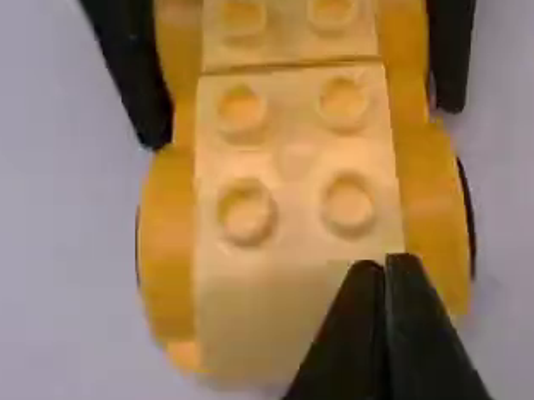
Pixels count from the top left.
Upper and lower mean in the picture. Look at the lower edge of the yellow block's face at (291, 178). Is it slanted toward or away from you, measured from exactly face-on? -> toward
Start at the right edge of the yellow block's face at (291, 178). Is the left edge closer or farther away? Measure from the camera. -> farther away
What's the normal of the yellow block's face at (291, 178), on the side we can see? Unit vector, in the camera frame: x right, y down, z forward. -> x=-0.18, y=-0.24, z=-0.96
